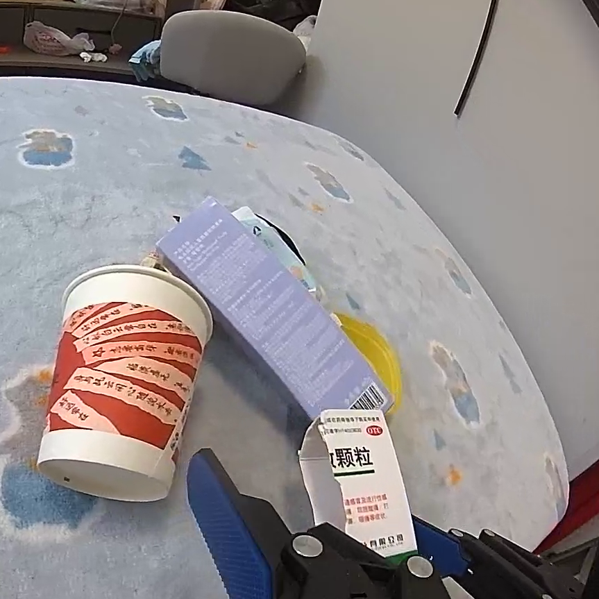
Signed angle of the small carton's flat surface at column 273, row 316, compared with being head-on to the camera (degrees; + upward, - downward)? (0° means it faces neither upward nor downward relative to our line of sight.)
12
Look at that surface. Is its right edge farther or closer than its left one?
farther
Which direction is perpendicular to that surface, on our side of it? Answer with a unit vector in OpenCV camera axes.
x=0.25, y=-0.23, z=-0.94
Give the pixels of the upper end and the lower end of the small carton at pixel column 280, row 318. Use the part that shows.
column 177, row 219 and column 371, row 426
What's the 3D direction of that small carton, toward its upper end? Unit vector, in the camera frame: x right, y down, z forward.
x=-0.71, y=-0.70, z=-0.01
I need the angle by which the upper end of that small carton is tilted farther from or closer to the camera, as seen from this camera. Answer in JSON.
{"direction": "closer", "degrees": 1}
